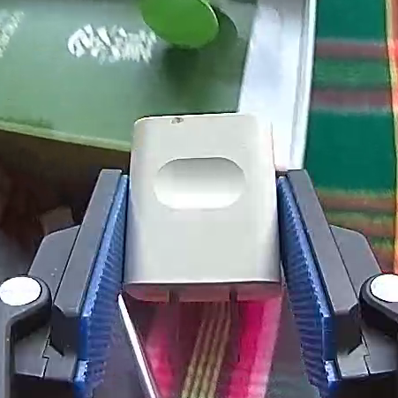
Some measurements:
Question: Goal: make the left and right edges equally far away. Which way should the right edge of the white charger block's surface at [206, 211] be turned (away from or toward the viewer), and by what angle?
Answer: turn it away from the viewer by 2 deg

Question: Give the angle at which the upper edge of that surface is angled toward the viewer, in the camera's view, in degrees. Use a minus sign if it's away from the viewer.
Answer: -17

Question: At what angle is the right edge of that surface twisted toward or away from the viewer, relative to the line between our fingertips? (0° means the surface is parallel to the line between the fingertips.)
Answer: toward by 3 deg

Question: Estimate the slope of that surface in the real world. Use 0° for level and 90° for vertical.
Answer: 10 deg

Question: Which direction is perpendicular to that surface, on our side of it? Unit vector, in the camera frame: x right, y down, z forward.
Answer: x=-0.04, y=-0.32, z=-0.95

